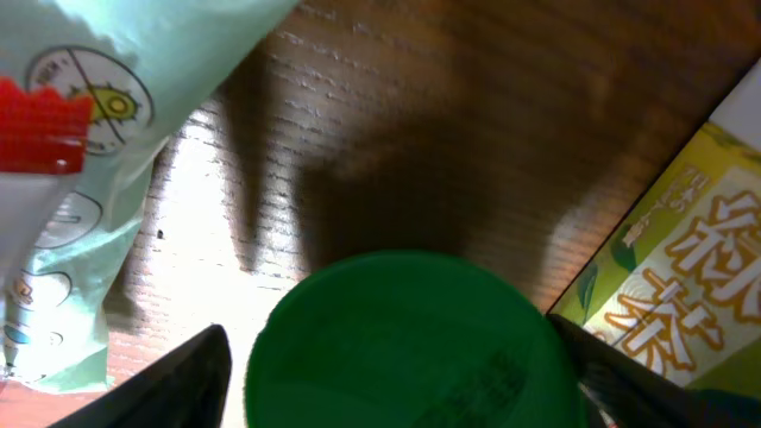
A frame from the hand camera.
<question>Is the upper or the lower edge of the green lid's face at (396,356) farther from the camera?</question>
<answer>the upper edge</answer>
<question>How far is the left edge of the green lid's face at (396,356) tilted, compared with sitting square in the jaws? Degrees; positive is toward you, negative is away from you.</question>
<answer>1</answer>
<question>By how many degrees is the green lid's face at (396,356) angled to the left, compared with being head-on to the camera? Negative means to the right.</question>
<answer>-3</answer>
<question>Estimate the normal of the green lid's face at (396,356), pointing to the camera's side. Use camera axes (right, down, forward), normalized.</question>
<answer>[0.02, -0.56, -0.83]</answer>
